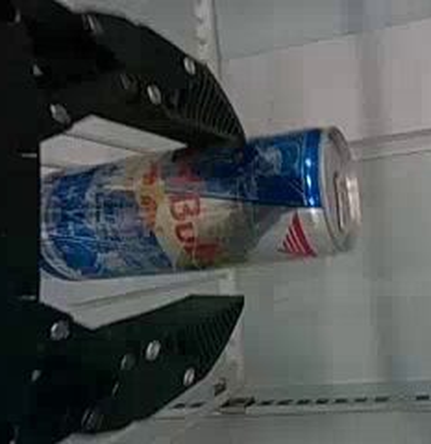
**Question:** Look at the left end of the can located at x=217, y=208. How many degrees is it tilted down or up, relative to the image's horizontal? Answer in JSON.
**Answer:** {"direction": "down", "degrees": 7}

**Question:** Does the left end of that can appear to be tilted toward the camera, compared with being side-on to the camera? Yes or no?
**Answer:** No

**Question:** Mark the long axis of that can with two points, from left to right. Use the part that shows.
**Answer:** x=33, y=230 and x=358, y=190

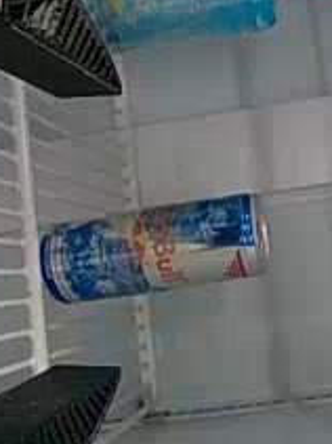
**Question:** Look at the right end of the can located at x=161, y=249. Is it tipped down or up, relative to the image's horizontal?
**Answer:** Up

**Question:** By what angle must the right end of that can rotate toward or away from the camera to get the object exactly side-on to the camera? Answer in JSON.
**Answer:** {"turn": "away", "degrees": 19}

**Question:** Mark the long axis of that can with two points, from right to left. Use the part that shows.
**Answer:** x=268, y=233 and x=41, y=268

